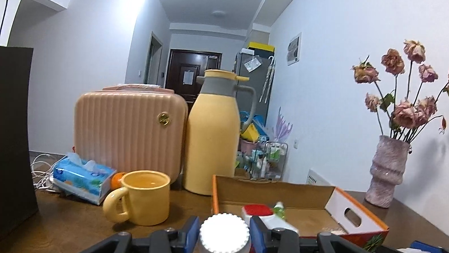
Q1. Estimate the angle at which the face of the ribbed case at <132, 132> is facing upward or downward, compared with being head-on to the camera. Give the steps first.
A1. Normal (right, down, forward): x=0.11, y=0.11, z=-0.99
Result: 8° down

